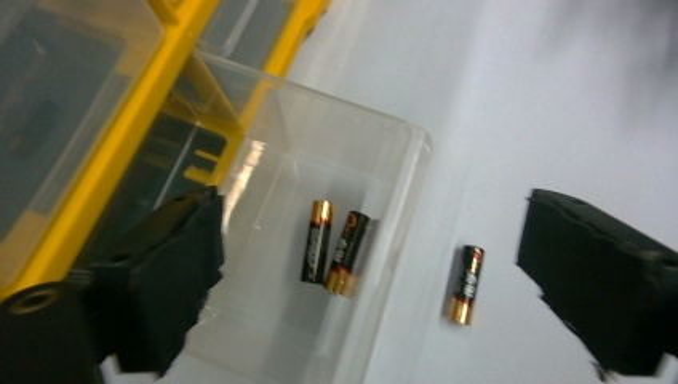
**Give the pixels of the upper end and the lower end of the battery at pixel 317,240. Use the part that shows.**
324,200 and 311,282

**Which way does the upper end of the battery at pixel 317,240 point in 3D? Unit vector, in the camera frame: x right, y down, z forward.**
(0.14, -0.95, 0.27)

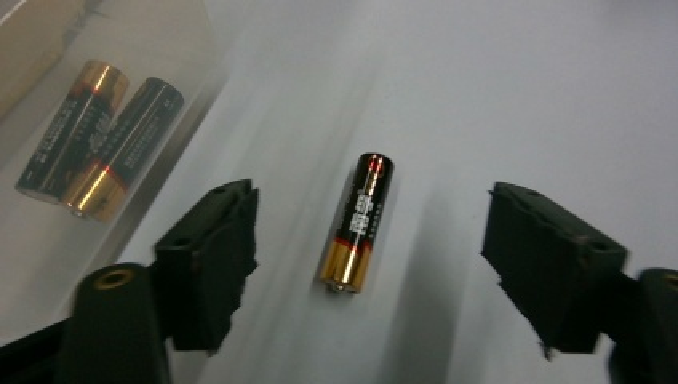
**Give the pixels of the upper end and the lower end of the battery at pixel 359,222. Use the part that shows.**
379,154 and 338,291

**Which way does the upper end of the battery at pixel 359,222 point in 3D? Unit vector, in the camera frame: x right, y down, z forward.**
(0.30, -0.89, 0.33)

